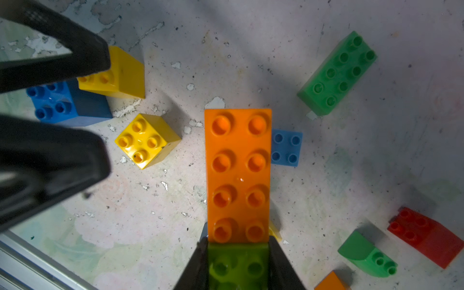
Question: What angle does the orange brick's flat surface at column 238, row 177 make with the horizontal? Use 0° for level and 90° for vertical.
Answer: 1°.

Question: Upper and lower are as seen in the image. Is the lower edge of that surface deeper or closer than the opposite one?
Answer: Deeper.

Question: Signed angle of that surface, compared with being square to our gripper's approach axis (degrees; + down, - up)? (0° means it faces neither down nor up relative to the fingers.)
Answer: -19

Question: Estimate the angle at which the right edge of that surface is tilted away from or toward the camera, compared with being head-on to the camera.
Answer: 2° away.

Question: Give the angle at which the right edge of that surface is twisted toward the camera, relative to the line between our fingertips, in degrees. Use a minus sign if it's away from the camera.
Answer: -1

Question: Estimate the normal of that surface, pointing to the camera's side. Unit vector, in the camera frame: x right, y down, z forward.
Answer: (0.00, 0.09, -1.00)

